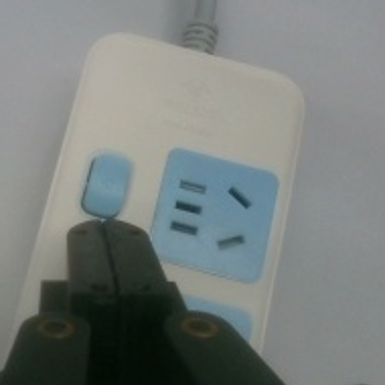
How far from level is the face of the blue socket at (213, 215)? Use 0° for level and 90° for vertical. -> 1 degree
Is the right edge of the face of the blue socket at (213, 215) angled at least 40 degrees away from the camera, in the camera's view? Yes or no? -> no
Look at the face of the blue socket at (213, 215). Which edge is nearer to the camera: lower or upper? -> lower
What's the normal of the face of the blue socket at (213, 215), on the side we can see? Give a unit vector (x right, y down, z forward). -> x=0.29, y=-0.22, z=-0.93
